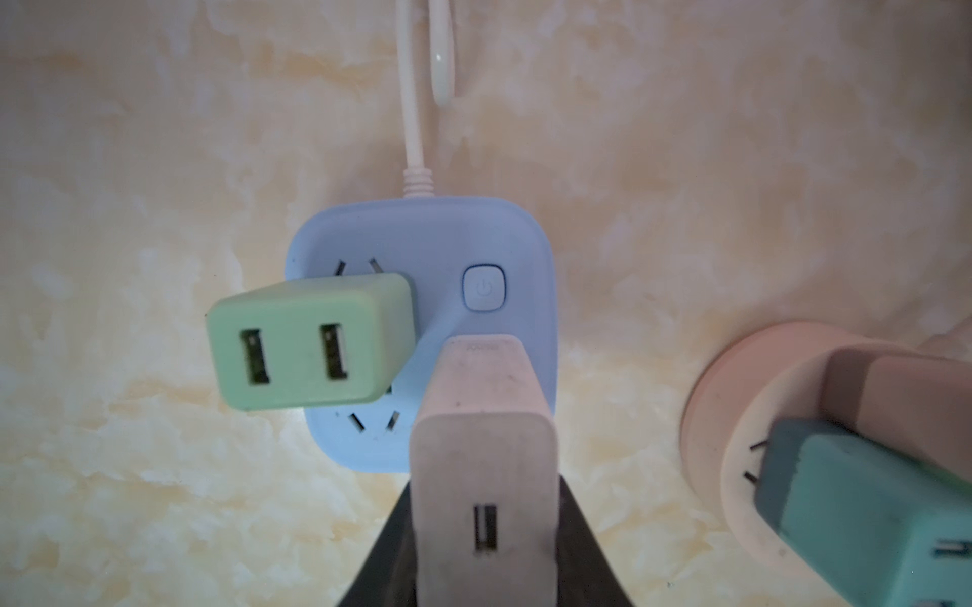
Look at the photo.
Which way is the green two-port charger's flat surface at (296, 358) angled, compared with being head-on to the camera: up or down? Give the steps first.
Normal (right, down, forward): x=0.10, y=0.12, z=-0.99
Result: down
